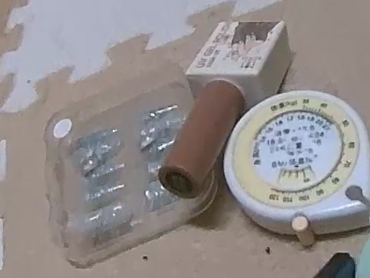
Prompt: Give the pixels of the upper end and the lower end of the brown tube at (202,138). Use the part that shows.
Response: (230,82) and (176,196)

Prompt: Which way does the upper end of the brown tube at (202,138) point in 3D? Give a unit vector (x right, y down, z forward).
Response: [0.37, -0.71, 0.60]

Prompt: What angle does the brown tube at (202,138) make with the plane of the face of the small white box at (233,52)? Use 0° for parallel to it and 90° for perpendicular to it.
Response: 2°.

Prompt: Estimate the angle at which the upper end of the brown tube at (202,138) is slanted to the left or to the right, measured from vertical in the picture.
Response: Right by 25°.

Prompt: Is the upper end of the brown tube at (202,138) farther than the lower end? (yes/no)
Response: Yes.

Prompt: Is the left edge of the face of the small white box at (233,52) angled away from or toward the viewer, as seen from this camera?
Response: Away.

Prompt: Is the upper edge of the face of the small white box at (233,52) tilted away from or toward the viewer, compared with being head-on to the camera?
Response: Away.

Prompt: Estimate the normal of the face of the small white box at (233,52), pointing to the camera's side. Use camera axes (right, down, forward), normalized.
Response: [-0.29, -0.73, -0.62]

